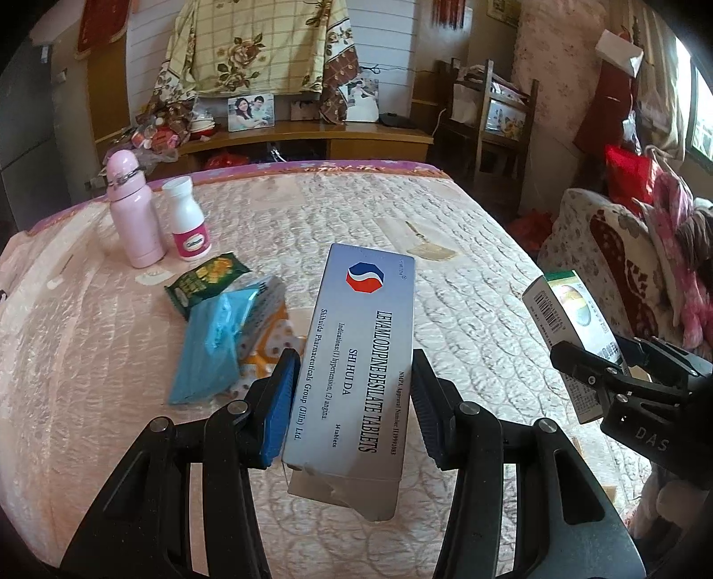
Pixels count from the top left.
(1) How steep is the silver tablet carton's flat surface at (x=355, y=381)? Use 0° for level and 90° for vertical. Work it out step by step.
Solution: Normal (right, down, forward): (0.10, -0.56, -0.83)
Up: (0.07, -0.73, -0.68)
Result: 13°
